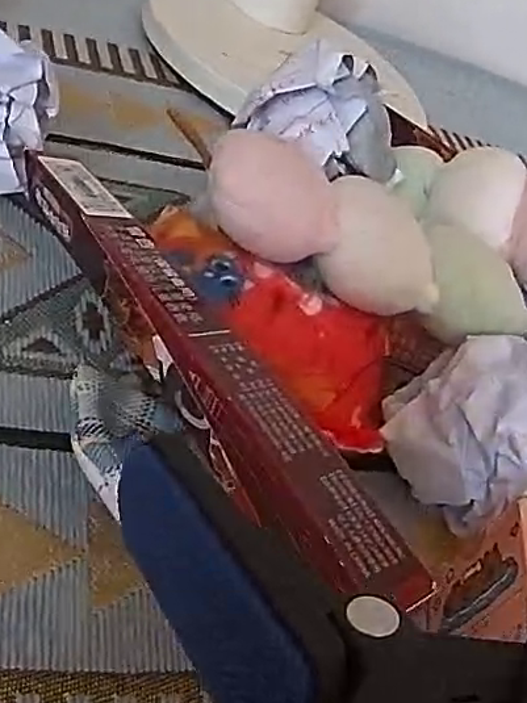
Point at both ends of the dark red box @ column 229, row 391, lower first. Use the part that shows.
column 406, row 637 and column 28, row 155

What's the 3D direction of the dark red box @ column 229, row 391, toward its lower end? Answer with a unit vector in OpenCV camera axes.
x=0.61, y=0.66, z=-0.45

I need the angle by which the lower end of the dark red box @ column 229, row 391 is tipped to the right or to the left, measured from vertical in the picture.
38° right.

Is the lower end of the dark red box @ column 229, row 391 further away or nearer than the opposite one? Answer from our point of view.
Nearer.

